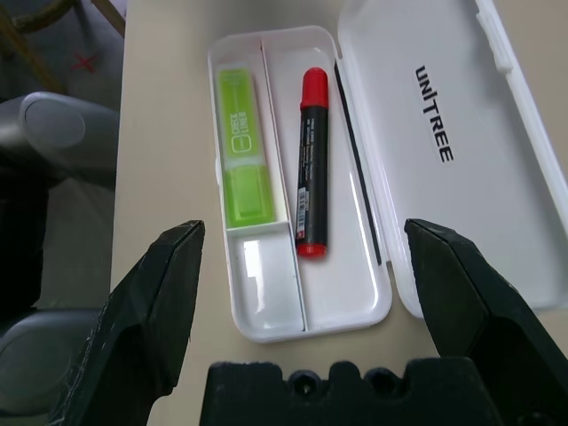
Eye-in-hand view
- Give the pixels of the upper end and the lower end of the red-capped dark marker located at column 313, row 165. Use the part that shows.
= column 315, row 67 and column 311, row 257
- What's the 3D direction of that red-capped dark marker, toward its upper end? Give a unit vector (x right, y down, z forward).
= x=0.04, y=-0.96, z=0.28
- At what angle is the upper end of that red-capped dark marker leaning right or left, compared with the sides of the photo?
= 1° right.
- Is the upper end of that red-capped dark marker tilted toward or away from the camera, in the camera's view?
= Away from the camera.
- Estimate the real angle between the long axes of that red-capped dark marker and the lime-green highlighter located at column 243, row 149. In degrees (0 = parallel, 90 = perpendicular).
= 10°.
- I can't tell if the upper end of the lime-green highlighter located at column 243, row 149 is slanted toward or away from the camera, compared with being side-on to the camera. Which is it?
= Away from the camera.
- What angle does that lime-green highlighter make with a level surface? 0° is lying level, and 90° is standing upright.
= 0°.
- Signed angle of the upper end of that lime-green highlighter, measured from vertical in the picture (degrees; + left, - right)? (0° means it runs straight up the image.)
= 7
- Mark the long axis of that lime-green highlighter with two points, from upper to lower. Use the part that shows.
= column 233, row 67 and column 251, row 225
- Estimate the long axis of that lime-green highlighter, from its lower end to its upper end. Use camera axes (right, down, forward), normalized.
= x=-0.14, y=-0.95, z=0.27
